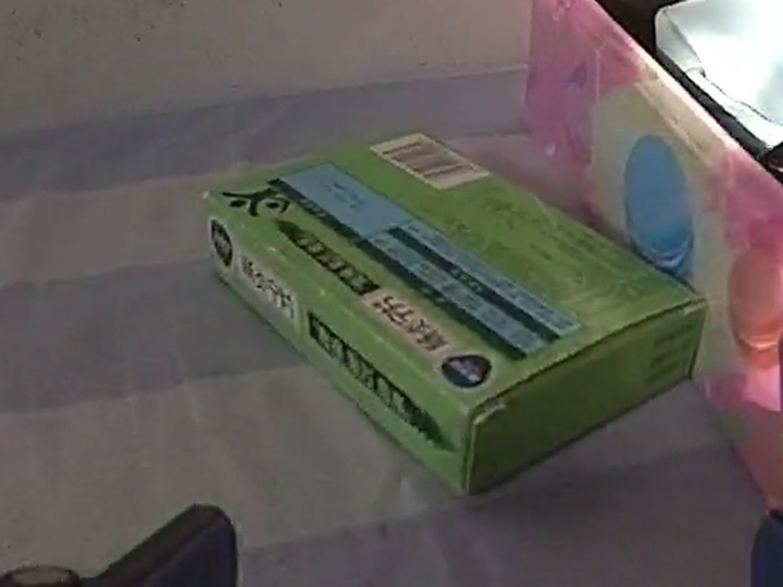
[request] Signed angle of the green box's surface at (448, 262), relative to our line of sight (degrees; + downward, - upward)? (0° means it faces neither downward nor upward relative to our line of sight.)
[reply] -58
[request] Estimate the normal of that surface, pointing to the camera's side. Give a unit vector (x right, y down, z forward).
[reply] x=-0.01, y=-0.83, z=-0.55
